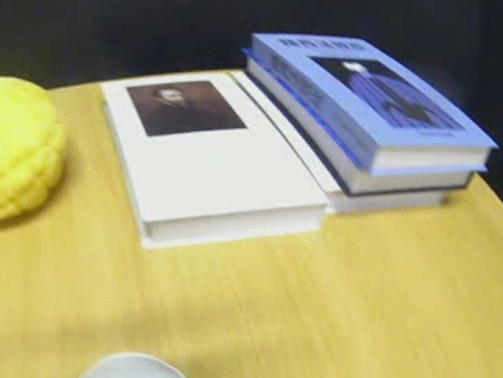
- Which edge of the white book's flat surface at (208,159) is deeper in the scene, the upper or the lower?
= Upper
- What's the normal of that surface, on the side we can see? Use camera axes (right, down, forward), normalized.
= (0.13, -0.77, -0.63)
